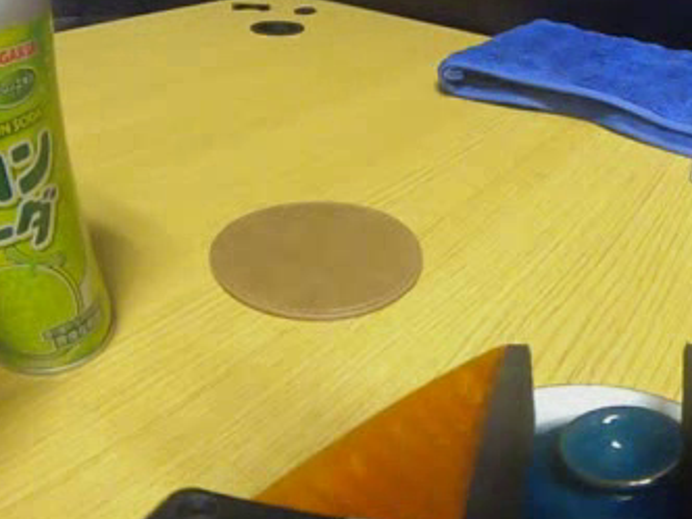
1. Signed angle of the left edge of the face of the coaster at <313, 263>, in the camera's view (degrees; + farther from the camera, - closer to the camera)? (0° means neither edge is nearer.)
4
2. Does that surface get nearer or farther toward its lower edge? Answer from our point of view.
nearer
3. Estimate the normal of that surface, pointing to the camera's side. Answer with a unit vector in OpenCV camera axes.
x=-0.02, y=-0.81, z=-0.58
